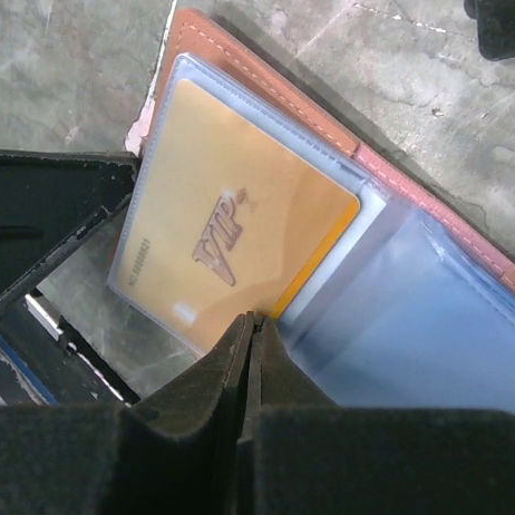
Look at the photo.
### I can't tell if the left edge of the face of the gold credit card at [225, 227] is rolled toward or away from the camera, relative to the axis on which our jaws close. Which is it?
Away from the camera

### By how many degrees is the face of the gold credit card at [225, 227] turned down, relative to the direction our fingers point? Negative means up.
-20

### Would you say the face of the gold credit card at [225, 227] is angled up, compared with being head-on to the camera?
Nope

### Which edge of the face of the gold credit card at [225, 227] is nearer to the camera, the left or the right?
The right edge

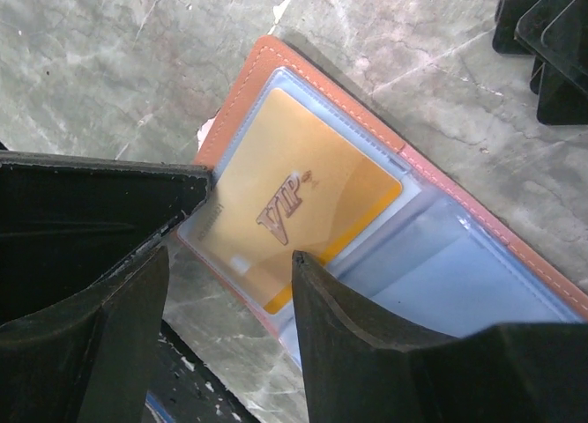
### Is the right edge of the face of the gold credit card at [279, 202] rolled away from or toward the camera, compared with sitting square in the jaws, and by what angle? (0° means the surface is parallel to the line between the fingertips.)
Toward the camera by 29 degrees

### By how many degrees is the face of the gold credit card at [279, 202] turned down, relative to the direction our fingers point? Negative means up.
-27

